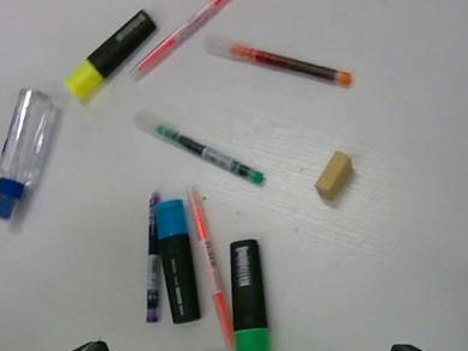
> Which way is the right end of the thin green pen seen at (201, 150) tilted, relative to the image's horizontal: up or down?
down
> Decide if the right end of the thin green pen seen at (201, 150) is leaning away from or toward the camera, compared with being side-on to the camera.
toward the camera
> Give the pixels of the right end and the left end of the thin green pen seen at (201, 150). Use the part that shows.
(264, 181) and (135, 117)
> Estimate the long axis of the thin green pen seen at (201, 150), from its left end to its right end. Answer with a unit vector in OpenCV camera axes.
x=0.78, y=0.39, z=-0.48
